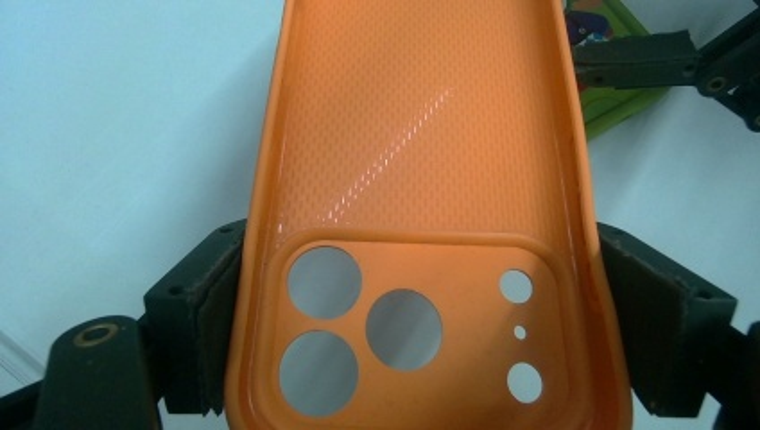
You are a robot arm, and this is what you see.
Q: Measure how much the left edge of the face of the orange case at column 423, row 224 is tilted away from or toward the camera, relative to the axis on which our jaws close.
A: 0 degrees.
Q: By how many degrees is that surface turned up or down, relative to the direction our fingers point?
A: Up by 39 degrees.
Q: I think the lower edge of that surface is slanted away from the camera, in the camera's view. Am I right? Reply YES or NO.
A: NO
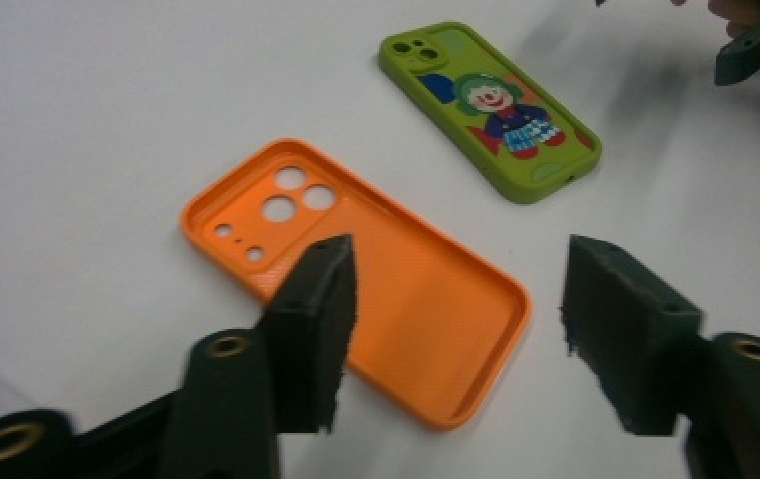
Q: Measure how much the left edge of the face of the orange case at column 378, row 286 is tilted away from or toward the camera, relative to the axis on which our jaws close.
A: Toward the camera by 8 degrees.
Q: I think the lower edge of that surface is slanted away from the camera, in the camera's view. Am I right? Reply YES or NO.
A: NO
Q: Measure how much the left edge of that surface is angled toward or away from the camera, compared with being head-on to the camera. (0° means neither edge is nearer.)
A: Toward the camera by 3 degrees.
